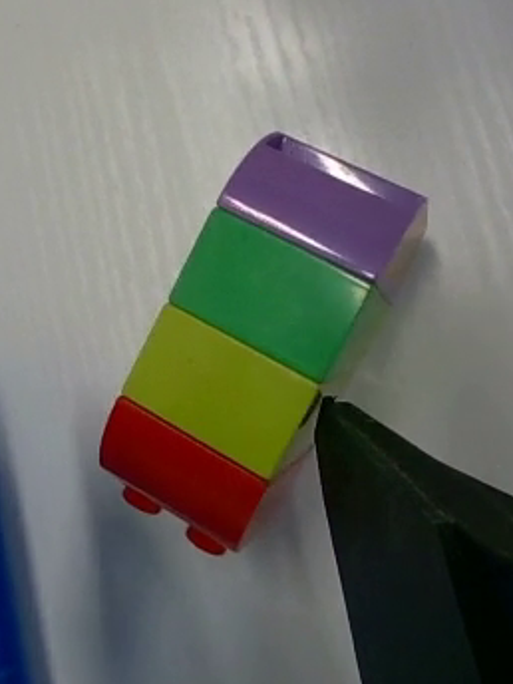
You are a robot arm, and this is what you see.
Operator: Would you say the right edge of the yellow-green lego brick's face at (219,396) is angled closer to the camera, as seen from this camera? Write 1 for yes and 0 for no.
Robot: 1
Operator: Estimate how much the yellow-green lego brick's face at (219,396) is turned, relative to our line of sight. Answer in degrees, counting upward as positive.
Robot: -5
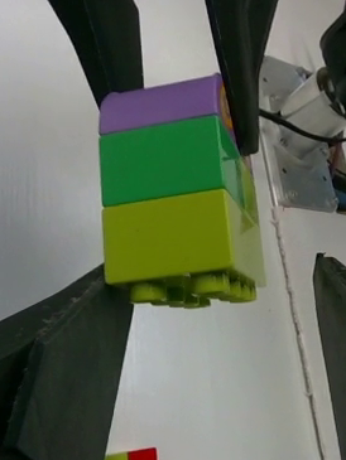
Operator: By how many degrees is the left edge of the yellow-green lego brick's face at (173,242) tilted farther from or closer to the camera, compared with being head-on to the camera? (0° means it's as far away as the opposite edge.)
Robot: 19° farther from the camera
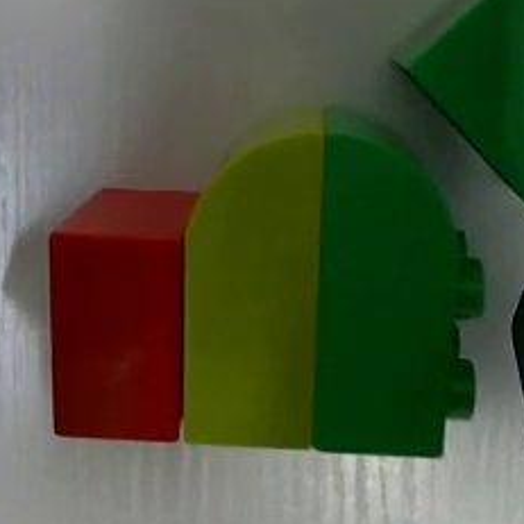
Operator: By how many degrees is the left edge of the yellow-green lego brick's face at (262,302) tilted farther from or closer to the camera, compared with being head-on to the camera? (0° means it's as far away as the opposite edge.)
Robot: 4° farther from the camera
